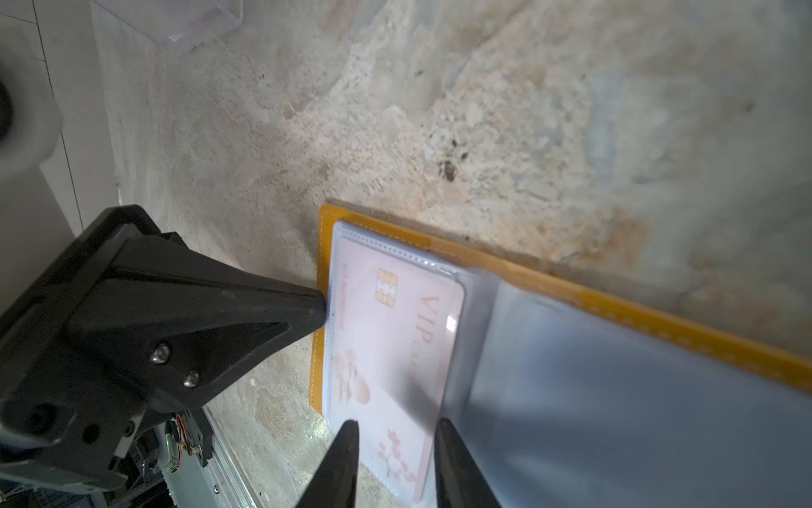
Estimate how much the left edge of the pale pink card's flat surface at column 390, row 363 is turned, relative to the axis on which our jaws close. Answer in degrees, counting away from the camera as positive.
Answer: 40
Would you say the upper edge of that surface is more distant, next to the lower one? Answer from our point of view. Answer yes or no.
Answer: No
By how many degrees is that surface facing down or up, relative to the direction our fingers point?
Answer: Up by 13°
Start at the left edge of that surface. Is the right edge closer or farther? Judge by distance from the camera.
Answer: Closer
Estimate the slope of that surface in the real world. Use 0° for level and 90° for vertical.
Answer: 1°
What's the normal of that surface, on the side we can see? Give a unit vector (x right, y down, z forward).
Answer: (-0.59, 0.13, -0.79)
